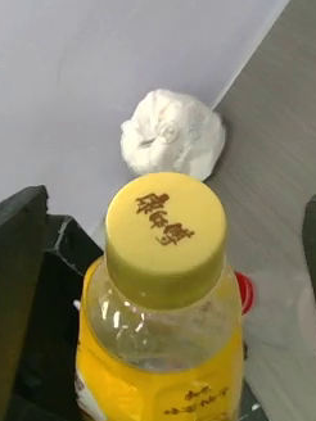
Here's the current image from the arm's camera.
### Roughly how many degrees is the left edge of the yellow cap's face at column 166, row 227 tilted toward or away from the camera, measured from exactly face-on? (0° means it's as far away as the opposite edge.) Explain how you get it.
Normal (right, down, forward): (0.03, -0.40, -0.92)
Result: toward by 3°

